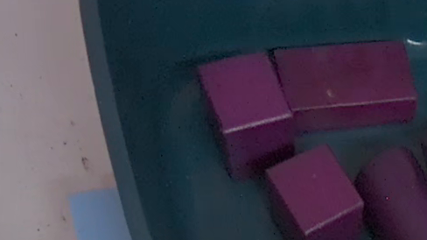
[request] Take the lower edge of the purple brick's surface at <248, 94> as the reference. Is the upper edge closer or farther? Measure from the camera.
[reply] Farther.
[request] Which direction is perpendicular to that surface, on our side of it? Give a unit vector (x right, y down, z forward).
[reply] x=-0.14, y=-0.59, z=-0.79
